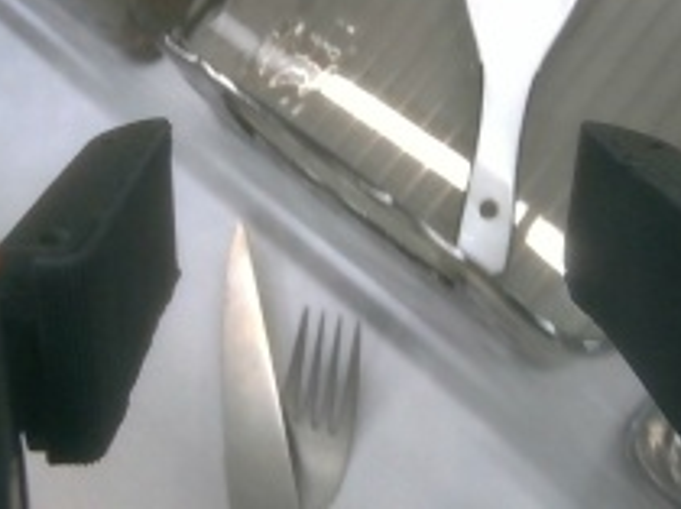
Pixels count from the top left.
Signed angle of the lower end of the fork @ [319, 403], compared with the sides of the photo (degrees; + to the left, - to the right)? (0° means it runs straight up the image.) -4
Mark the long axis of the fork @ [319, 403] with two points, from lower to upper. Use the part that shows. [326, 507] and [312, 309]
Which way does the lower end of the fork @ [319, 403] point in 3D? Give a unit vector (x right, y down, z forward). x=0.08, y=0.96, z=-0.27
